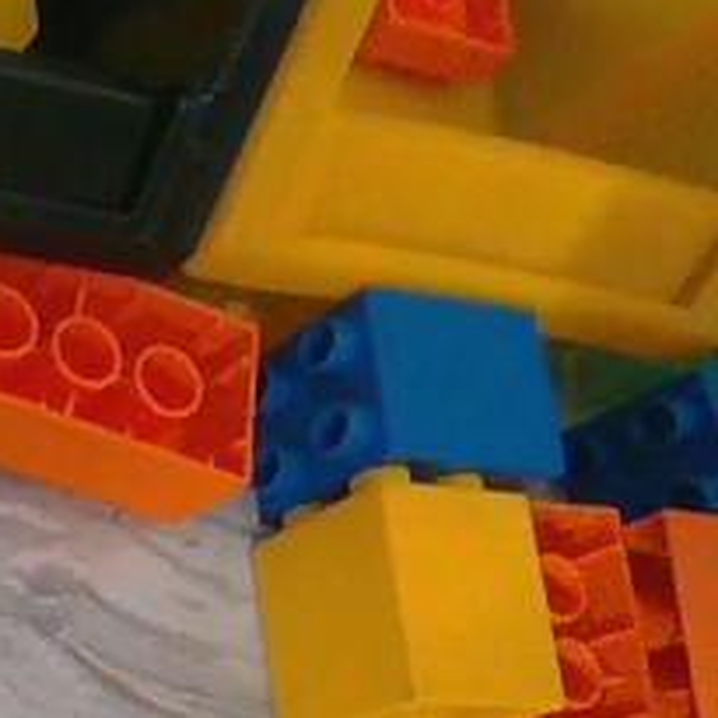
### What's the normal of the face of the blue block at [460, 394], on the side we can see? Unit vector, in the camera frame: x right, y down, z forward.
x=0.66, y=-0.41, z=-0.63

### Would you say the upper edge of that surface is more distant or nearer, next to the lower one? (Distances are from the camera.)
more distant

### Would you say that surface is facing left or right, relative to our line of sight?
right

